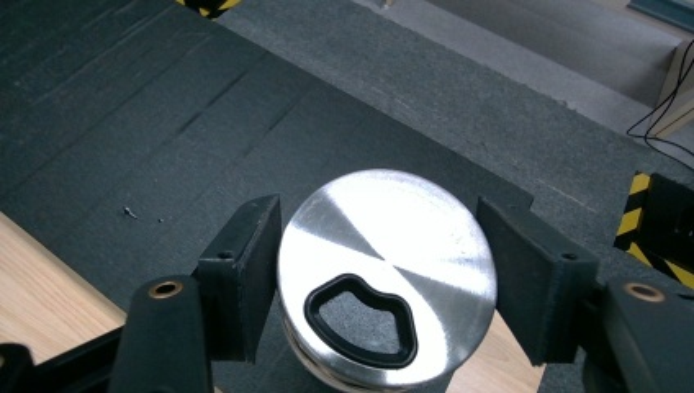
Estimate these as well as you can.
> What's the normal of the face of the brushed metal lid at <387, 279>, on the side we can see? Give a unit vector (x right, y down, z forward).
x=0.06, y=-0.40, z=-0.92
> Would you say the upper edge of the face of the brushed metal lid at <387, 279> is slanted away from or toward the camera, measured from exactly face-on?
away
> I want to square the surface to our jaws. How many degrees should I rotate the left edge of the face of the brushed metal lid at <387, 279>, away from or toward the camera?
turn it 3 degrees away from the camera
